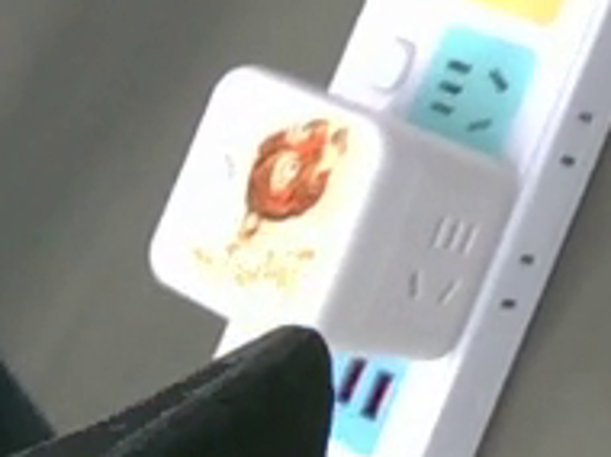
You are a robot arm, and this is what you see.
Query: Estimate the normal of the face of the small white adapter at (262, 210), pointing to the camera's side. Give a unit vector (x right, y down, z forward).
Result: [-0.63, -0.16, -0.76]
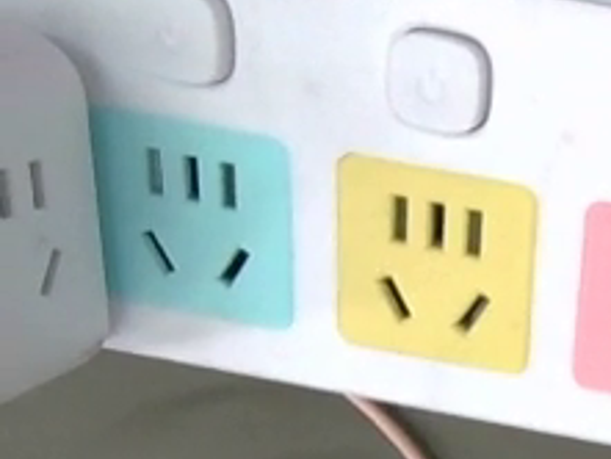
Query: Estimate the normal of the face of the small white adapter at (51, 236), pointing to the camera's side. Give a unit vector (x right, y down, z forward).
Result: [0.88, 0.13, -0.45]
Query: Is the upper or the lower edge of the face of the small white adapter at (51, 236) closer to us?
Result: upper
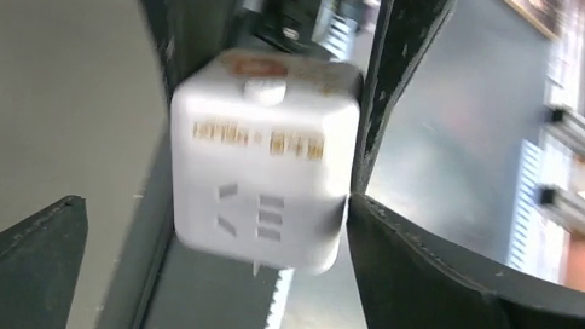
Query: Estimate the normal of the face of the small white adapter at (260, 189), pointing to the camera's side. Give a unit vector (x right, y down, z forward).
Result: [-0.19, 0.47, -0.86]
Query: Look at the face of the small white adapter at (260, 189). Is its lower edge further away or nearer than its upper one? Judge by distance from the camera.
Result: further away
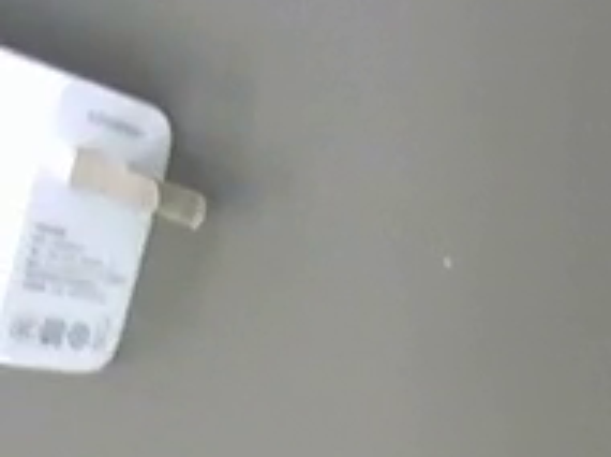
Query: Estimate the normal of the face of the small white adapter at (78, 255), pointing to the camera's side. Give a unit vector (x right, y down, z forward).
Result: [0.72, 0.34, -0.61]
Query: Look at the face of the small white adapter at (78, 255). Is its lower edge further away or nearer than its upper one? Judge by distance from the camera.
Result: further away
